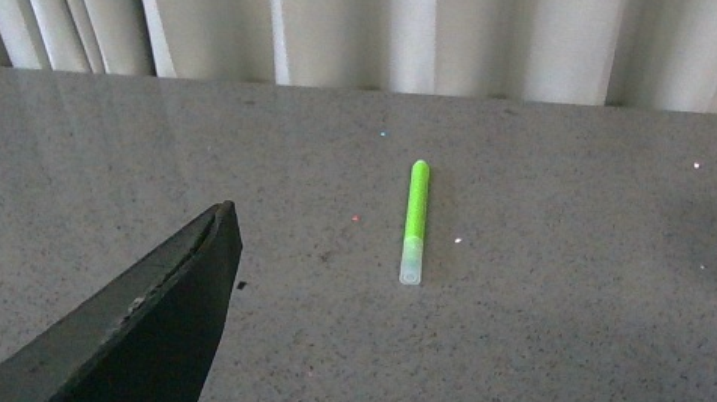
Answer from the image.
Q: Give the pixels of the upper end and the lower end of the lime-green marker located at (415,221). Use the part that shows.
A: (420,160) and (409,284)
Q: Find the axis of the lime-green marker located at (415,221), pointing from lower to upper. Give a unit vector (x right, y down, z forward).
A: [0.14, -0.69, 0.71]
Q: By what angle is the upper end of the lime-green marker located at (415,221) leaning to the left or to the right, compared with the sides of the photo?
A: Right by 5 degrees
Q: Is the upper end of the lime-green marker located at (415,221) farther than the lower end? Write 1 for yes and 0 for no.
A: 1
